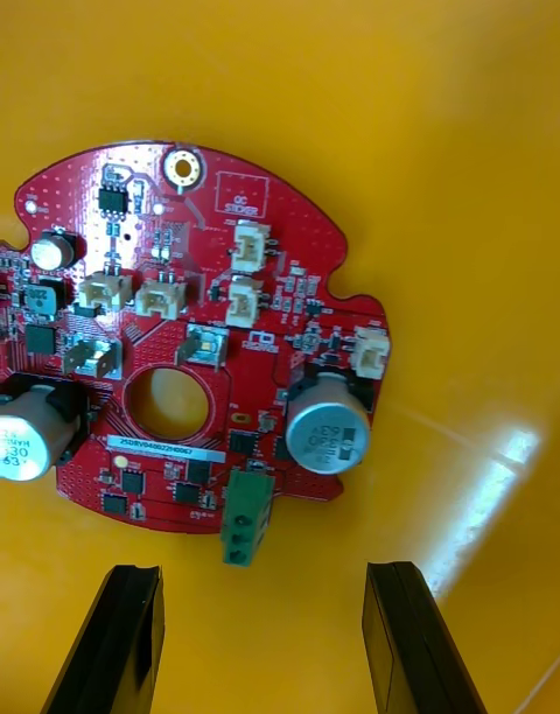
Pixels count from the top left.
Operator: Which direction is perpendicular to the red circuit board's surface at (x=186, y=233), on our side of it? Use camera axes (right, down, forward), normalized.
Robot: x=-0.03, y=0.37, z=-0.93
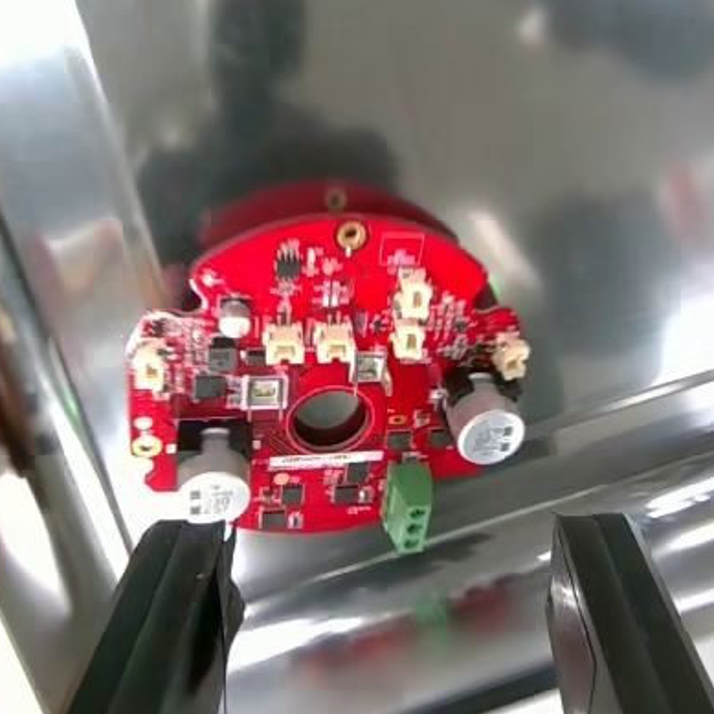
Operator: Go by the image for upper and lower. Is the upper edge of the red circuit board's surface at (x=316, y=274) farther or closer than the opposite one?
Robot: closer
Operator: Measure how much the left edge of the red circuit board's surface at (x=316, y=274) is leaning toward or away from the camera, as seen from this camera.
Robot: toward by 8 degrees
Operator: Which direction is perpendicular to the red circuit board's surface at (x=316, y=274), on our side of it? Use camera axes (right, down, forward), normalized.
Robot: x=0.17, y=0.57, z=-0.80
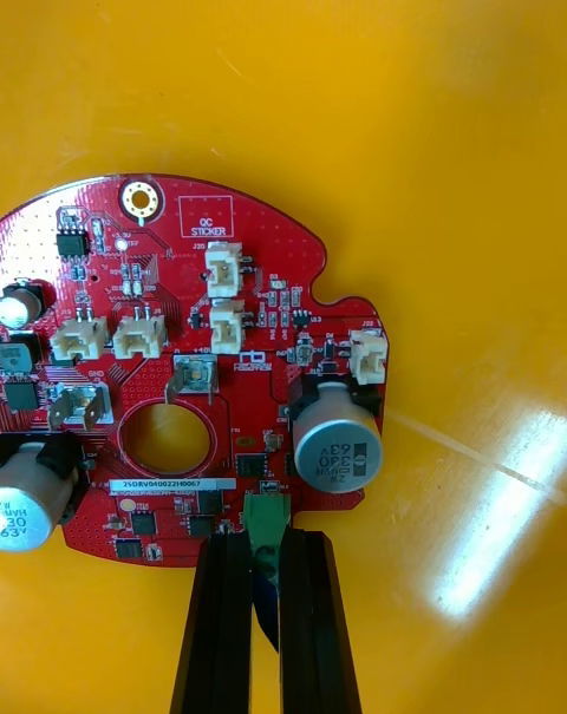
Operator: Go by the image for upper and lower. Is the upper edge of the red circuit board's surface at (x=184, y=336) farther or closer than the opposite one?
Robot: closer
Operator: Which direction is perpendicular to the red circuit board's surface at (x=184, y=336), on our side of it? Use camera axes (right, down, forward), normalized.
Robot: x=0.07, y=0.37, z=-0.93
